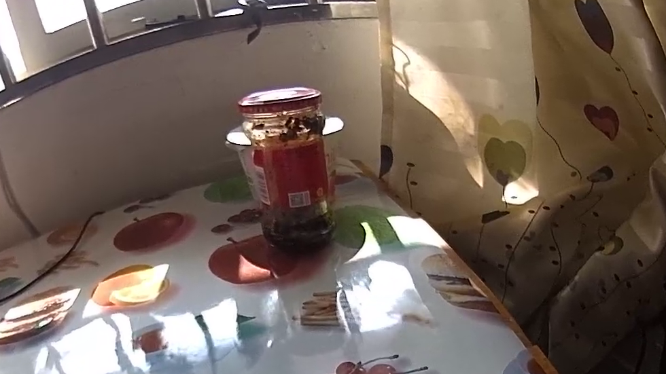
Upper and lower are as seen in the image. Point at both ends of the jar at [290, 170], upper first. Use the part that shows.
[278, 88] and [300, 252]

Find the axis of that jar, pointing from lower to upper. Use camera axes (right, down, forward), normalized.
(-0.06, -0.93, -0.35)

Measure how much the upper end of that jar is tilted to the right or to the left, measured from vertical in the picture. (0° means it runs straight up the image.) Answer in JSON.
{"direction": "left", "degrees": 8}

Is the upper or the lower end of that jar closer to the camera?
Upper.

